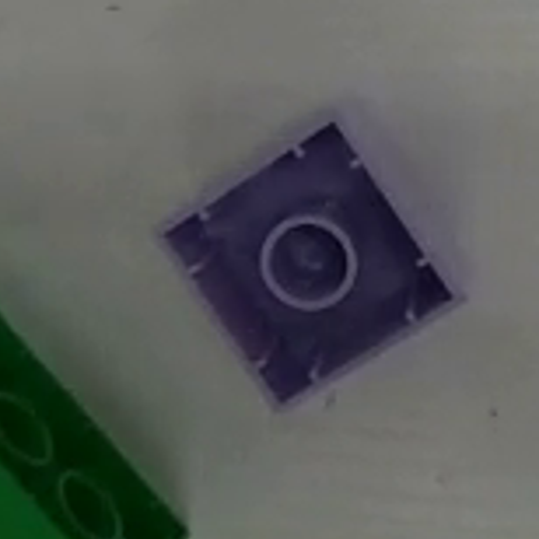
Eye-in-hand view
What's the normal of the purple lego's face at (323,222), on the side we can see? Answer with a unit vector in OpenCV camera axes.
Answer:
[-0.24, 0.24, -0.94]
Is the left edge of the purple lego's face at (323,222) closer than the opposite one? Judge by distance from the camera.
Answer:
nope
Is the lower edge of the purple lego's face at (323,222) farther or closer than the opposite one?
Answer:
farther
